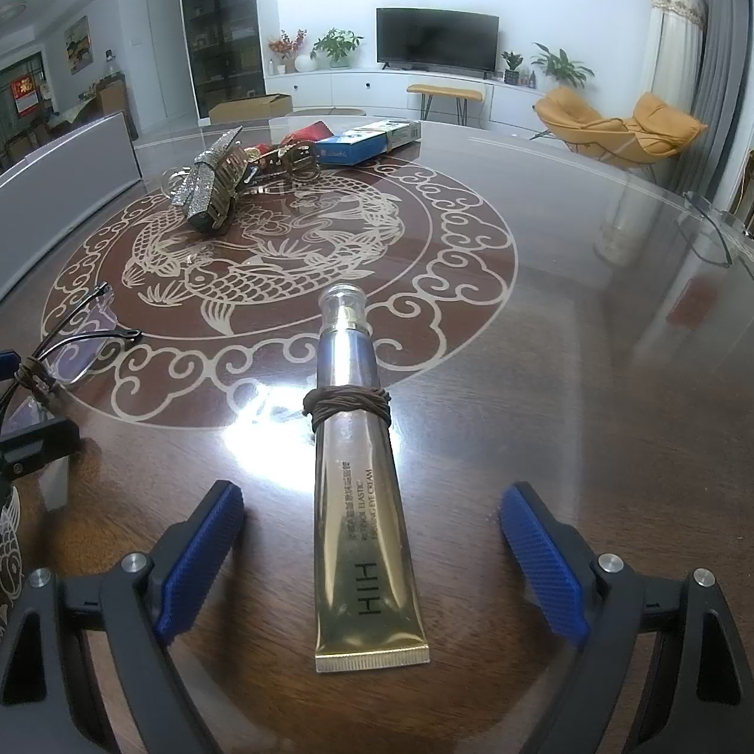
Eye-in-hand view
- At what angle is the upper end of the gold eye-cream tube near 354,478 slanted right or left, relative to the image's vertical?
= Left by 5°.
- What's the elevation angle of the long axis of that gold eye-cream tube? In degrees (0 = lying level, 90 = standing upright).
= 2°.
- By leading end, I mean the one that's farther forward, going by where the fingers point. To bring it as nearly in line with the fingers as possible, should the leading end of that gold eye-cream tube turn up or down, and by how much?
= Turn it down by 41°.
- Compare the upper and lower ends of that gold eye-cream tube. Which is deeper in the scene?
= Upper.
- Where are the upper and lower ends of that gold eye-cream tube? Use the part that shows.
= 340,283 and 373,670
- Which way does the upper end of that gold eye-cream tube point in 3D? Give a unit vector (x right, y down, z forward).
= x=-0.11, y=-0.81, z=0.57
